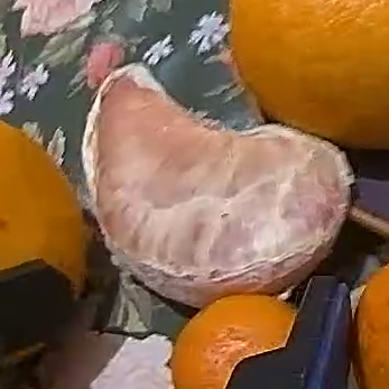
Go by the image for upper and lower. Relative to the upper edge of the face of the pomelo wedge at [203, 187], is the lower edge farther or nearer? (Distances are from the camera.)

Nearer.

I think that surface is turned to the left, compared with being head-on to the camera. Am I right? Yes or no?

Yes.

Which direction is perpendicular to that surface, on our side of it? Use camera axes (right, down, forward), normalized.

(-0.48, -0.57, -0.67)

